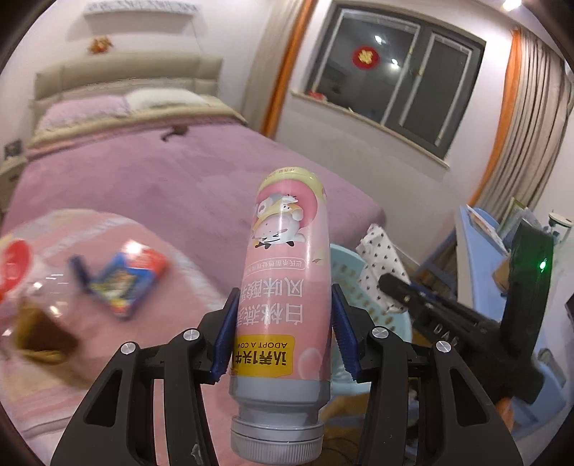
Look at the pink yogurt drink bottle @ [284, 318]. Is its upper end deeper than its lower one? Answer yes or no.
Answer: yes
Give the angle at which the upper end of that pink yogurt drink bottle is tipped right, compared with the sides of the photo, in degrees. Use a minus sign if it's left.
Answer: 5
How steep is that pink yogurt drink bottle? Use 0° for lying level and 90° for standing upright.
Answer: 19°
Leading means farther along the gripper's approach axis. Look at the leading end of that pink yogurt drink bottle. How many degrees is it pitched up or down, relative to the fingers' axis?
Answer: up by 42°
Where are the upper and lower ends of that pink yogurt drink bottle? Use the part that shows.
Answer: [296, 167] and [272, 464]
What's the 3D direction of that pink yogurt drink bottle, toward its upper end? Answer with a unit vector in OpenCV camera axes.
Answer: [0.07, -0.82, 0.56]
